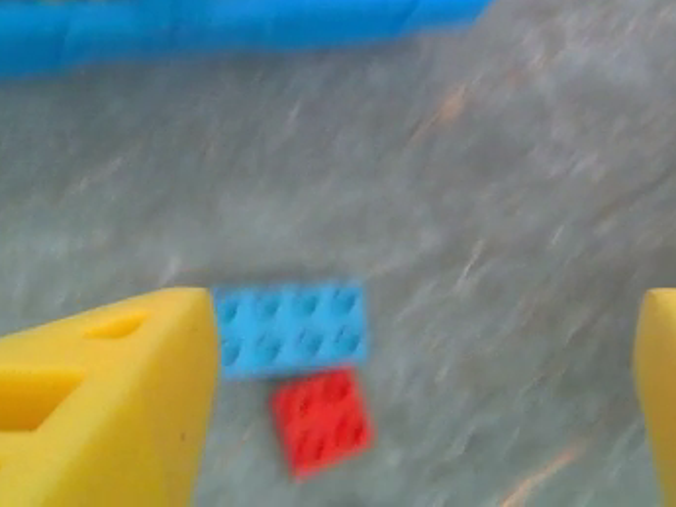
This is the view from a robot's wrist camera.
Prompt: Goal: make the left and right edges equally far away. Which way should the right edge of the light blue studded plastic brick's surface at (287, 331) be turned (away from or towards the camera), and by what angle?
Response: Turn it towards the camera by 11°

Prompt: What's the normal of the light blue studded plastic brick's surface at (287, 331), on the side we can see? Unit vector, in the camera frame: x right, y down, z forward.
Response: x=0.25, y=-0.18, z=-0.95

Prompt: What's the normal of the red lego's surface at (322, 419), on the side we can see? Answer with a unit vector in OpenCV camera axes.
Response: x=0.27, y=-0.15, z=-0.95

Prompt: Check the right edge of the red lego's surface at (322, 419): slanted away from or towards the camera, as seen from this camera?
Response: Away

